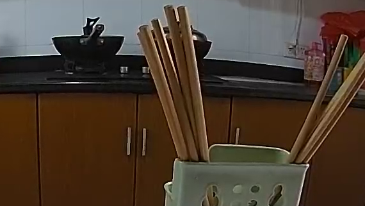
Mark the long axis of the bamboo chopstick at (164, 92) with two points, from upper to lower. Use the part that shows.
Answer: (141, 25) and (184, 160)
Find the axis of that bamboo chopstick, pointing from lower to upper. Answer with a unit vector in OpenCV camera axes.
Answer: [-0.24, -0.86, -0.45]
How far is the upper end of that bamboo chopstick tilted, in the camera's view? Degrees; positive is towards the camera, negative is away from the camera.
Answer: 26
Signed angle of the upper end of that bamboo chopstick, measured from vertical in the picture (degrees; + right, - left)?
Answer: -18
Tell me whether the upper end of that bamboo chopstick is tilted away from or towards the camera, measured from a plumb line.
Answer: towards the camera
